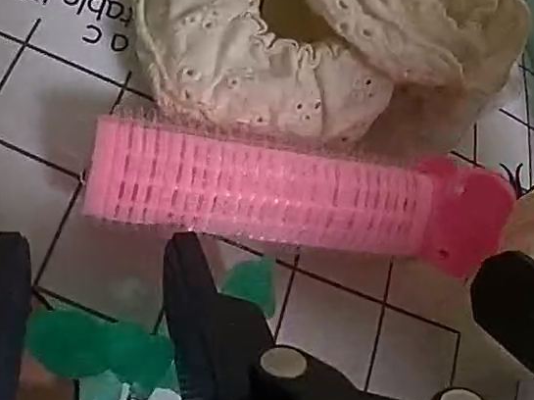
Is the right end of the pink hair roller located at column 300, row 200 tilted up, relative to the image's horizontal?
No
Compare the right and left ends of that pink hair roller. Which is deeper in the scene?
The right end
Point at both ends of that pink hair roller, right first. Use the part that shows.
column 511, row 227 and column 88, row 166
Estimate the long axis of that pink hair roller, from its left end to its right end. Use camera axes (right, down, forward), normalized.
[0.93, 0.15, 0.32]
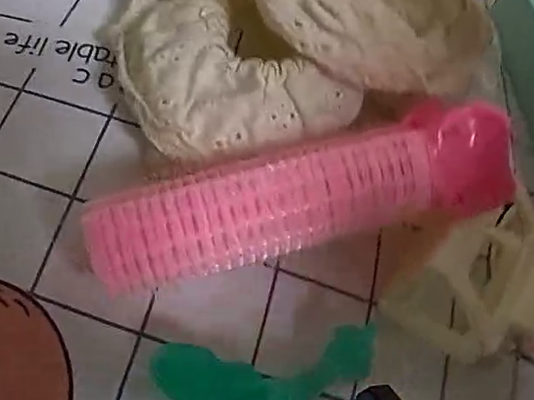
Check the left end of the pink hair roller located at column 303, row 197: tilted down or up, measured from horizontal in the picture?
Down
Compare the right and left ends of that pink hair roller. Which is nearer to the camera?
The left end
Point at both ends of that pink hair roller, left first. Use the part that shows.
column 88, row 255 and column 513, row 138
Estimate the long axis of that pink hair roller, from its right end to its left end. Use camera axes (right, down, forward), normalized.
[-0.95, 0.26, -0.20]
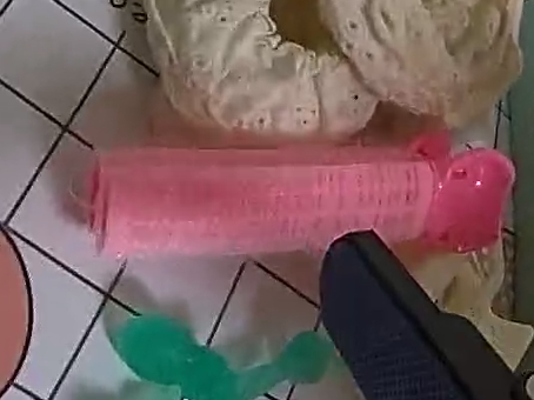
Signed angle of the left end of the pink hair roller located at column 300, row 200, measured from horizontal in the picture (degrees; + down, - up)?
0
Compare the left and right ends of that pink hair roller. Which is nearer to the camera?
The left end
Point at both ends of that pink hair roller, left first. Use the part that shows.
column 83, row 196 and column 514, row 194
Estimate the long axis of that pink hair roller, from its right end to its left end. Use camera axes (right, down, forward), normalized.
[-0.91, -0.02, -0.41]
